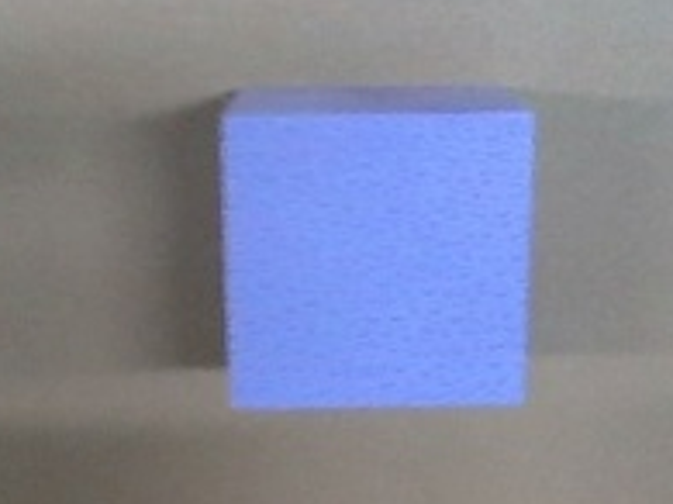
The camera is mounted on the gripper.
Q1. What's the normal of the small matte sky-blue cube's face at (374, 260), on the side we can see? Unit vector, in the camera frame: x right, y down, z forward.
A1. x=0.01, y=0.21, z=-0.98

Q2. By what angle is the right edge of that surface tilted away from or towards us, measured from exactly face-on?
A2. 2 deg away from us.

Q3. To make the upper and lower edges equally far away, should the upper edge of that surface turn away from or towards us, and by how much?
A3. Turn it 13 deg away from us.

